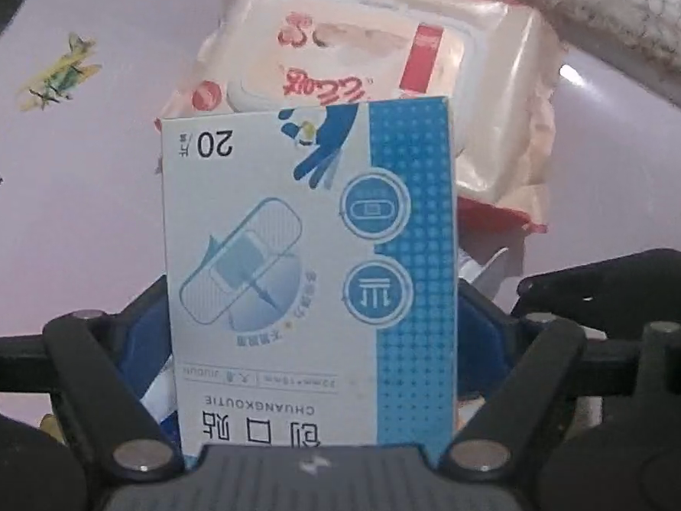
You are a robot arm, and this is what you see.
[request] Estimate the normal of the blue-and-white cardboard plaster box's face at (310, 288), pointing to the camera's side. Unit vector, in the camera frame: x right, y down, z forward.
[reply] x=-0.19, y=-0.01, z=-0.98
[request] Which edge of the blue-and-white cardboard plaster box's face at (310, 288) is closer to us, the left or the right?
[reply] the right edge
